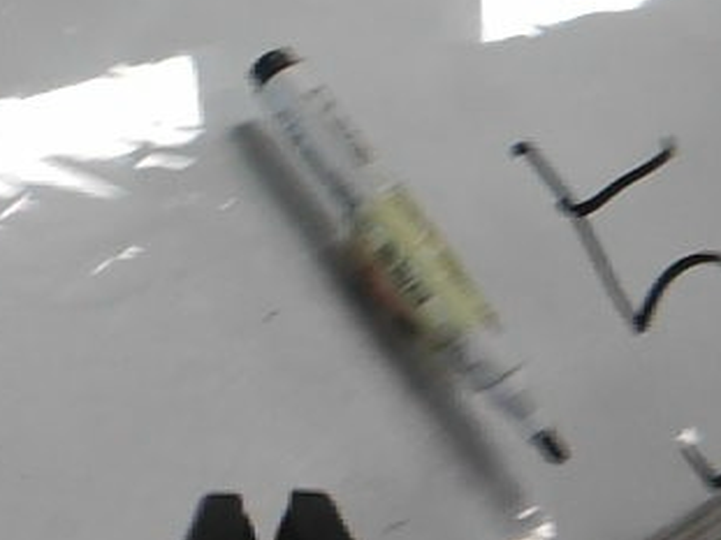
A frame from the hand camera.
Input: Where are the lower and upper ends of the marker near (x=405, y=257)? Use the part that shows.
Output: (x=556, y=465) and (x=260, y=57)
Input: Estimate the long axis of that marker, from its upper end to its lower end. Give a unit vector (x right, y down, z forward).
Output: [0.58, 0.81, -0.09]
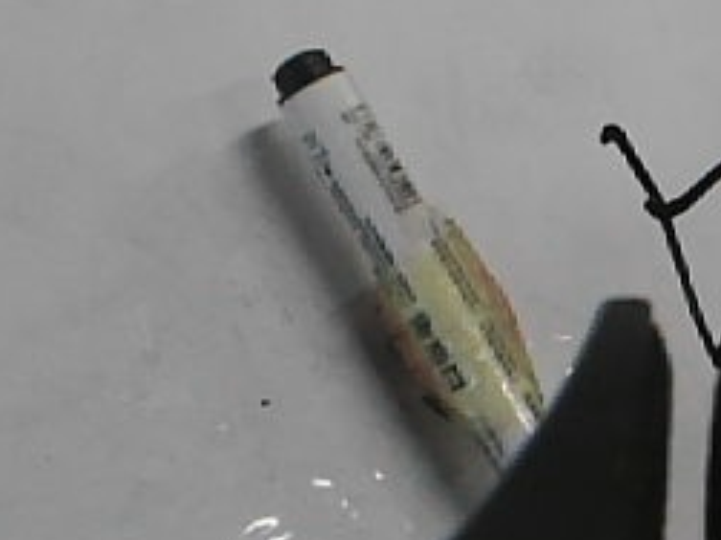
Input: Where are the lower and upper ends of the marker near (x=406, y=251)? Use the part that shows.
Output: (x=520, y=450) and (x=292, y=56)
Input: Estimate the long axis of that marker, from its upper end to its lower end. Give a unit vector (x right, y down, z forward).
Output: [0.51, 0.86, 0.03]
